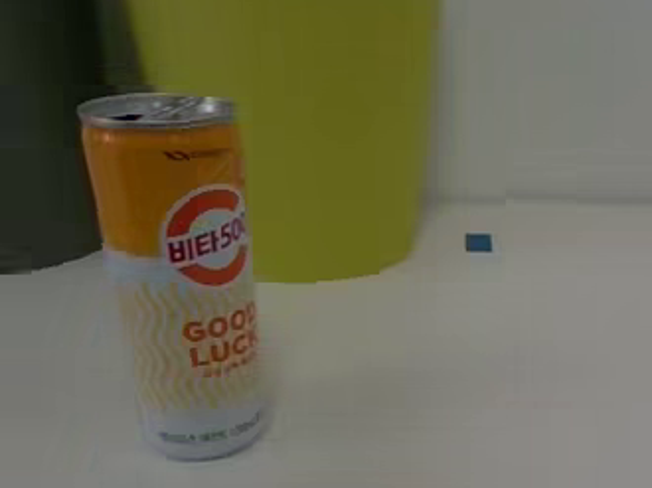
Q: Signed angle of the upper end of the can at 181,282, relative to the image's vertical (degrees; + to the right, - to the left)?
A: -11
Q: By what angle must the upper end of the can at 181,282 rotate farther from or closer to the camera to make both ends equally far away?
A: Turn it 23 deg farther from the camera.
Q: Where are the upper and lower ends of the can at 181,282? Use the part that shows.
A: 146,93 and 214,457
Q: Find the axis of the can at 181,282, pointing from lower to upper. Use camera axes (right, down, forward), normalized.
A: (-0.06, -0.94, -0.34)
